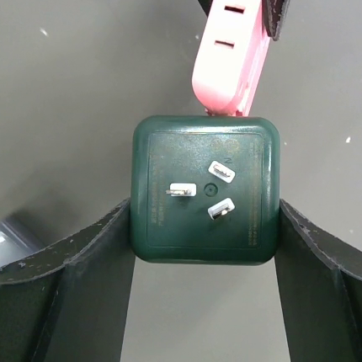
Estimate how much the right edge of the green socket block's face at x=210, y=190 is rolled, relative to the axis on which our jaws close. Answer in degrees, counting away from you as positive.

-1

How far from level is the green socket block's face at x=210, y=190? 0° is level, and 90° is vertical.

28 degrees

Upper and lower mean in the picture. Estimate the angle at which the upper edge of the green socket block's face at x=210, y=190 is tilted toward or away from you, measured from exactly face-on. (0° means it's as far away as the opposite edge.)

toward by 8 degrees

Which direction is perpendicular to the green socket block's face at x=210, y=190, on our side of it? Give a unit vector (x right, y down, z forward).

x=-0.10, y=0.11, z=-0.99

